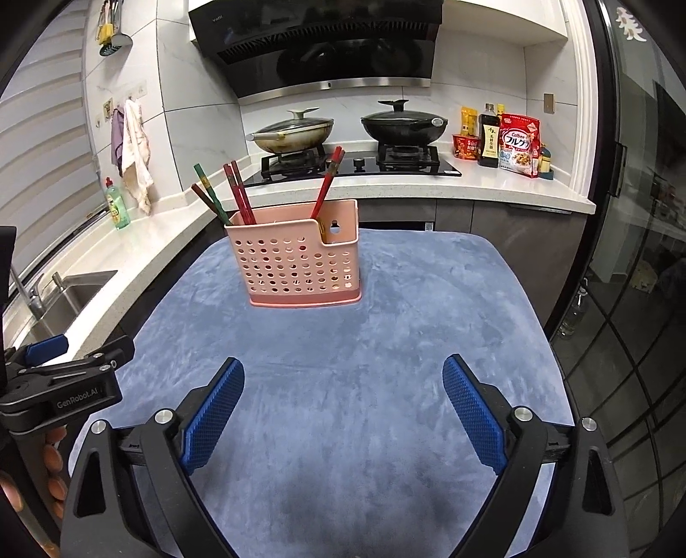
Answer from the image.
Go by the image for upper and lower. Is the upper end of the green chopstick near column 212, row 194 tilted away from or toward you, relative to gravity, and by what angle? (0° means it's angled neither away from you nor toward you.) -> Away from me by 8 degrees
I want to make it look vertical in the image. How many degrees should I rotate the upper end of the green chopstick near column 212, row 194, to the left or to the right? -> Turn it to the right by 28 degrees
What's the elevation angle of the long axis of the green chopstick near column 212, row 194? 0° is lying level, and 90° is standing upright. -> 75 degrees
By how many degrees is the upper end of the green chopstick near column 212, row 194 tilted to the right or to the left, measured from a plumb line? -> To the left by 13 degrees
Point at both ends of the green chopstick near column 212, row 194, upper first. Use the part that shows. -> column 196, row 164 and column 229, row 225
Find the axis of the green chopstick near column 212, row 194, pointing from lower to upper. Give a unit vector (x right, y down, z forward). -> [-0.33, -0.76, -0.56]
